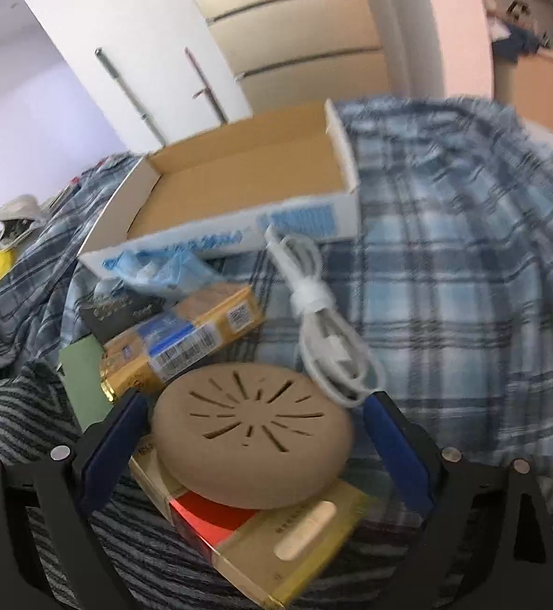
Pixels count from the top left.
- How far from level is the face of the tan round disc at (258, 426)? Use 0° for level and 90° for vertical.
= 39°
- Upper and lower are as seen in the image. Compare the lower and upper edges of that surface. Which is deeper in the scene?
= The upper edge
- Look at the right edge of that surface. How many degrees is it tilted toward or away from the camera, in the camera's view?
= Away from the camera by 6°
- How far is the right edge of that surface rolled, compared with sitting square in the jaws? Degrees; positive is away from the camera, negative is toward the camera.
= 4
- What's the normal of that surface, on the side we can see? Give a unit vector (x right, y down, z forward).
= [0.10, -0.91, -0.41]
